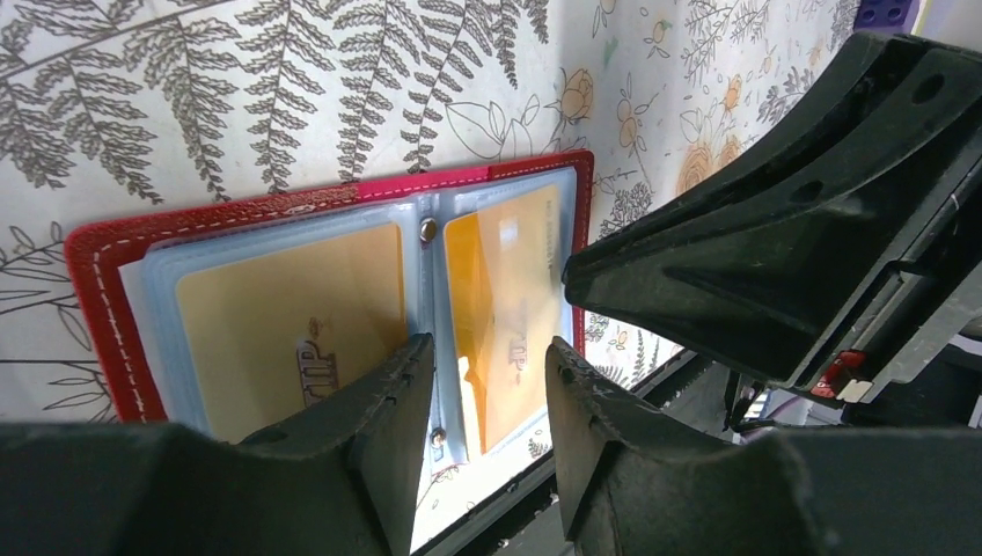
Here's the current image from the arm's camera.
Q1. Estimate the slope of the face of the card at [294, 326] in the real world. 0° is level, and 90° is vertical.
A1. 3°

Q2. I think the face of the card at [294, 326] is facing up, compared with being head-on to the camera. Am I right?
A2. no

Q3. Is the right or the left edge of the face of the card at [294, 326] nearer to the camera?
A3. the left edge

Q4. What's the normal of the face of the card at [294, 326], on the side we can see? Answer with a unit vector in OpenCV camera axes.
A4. x=0.66, y=0.25, z=-0.70

